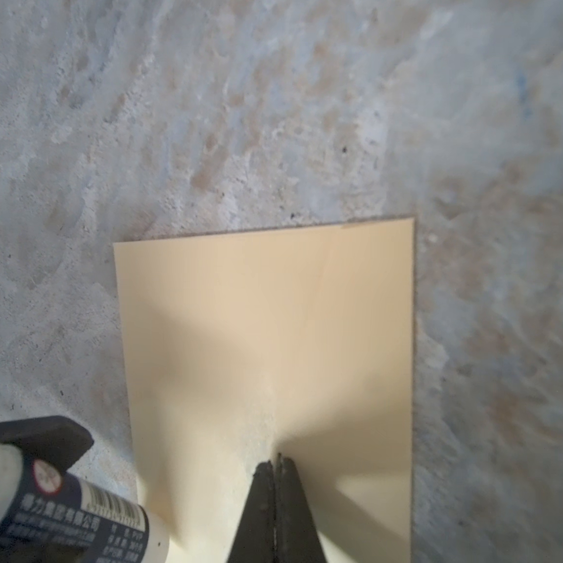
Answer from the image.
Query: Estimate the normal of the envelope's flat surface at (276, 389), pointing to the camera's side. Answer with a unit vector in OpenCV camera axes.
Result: (-0.52, 0.09, -0.85)
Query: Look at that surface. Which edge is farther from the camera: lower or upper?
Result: The lower edge
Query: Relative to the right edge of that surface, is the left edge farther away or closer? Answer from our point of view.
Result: Farther away
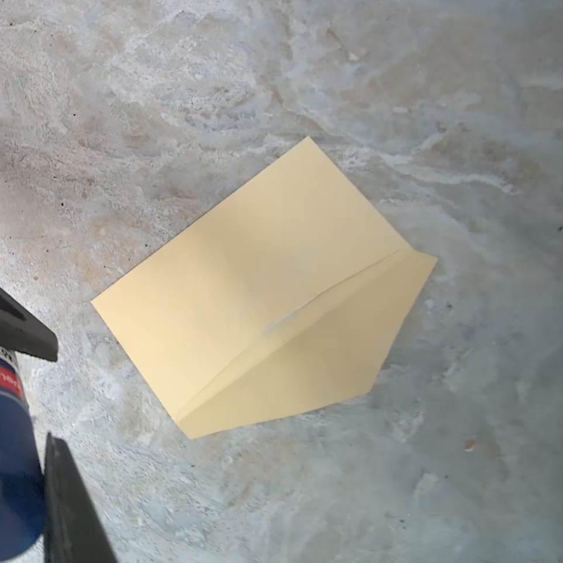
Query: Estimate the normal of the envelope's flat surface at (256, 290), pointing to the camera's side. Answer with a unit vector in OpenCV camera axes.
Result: (0.44, -0.05, -0.90)
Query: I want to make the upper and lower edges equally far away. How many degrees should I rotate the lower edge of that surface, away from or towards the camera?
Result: Turn it away from the camera by 2°
